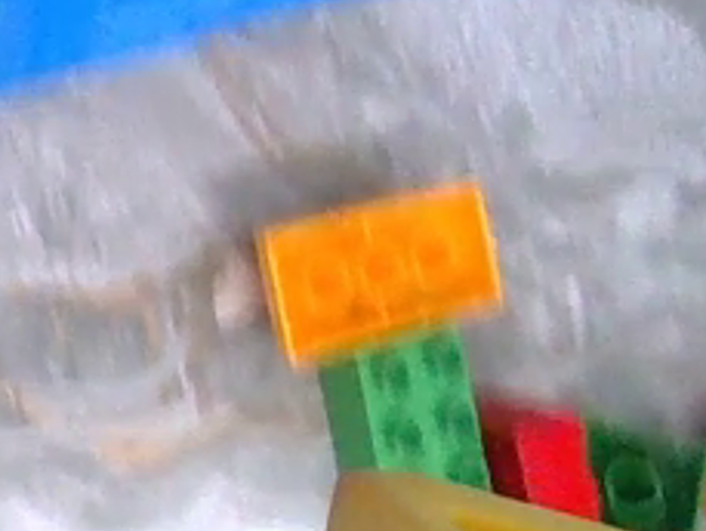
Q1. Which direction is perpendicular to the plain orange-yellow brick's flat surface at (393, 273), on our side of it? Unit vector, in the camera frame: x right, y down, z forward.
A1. (0.54, 0.06, -0.84)

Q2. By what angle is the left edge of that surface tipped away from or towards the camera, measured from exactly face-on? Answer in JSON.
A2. {"direction": "towards", "degrees": 34}

